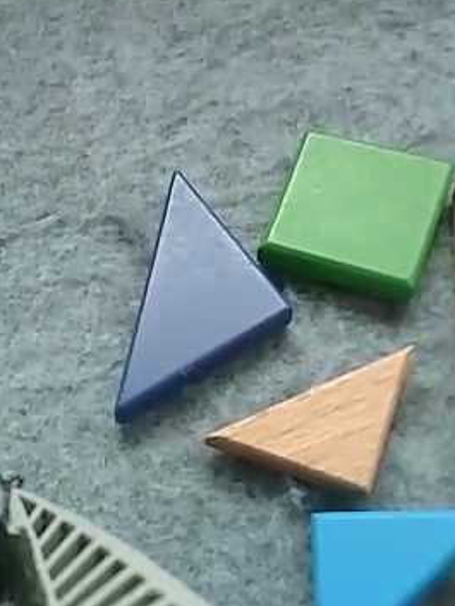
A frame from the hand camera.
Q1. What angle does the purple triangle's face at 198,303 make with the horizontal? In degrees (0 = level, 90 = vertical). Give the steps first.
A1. Normal (right, down, forward): (0.02, -0.45, -0.89)
Up: (0.01, -0.46, -0.89)
Result: 1 deg

